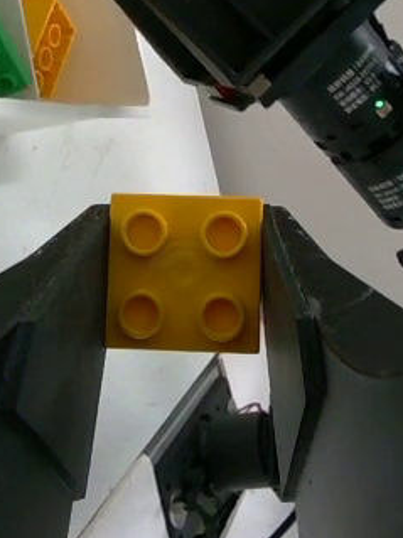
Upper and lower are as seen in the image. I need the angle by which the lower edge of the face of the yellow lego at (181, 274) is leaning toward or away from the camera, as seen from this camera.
4° away

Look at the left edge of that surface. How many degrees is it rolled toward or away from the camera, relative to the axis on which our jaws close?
2° toward

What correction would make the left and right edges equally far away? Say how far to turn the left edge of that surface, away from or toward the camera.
Turn it 2° toward the camera

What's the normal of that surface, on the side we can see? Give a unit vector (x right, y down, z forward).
[-0.01, 0.06, -1.00]

